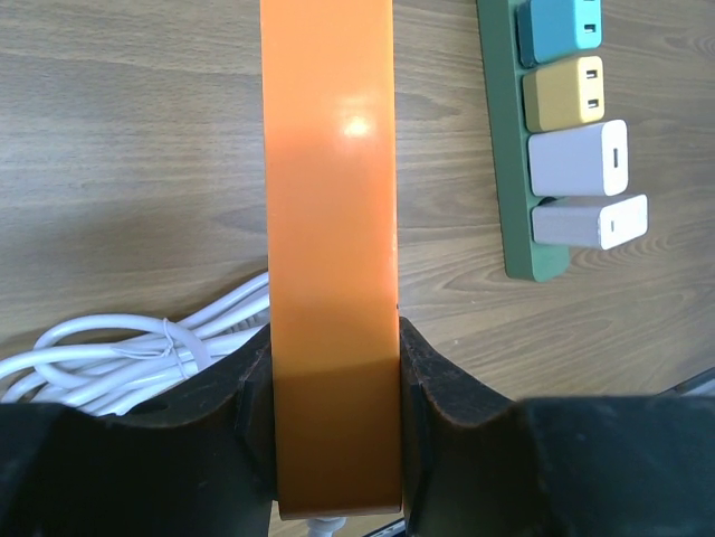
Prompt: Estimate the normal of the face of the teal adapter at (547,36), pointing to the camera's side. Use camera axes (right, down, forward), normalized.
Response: [-0.83, 0.29, -0.47]

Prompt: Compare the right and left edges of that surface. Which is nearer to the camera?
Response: Right.

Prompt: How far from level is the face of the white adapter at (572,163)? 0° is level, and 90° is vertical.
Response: 89 degrees.

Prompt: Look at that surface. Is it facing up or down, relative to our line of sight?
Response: Down.

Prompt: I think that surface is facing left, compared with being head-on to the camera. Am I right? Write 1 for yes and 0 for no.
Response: 1

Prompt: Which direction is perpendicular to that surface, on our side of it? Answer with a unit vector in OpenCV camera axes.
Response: [-0.85, 0.30, -0.43]

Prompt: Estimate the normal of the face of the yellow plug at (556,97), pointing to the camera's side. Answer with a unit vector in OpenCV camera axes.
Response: [-0.83, 0.29, -0.47]

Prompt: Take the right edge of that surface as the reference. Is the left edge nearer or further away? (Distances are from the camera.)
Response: Further away.

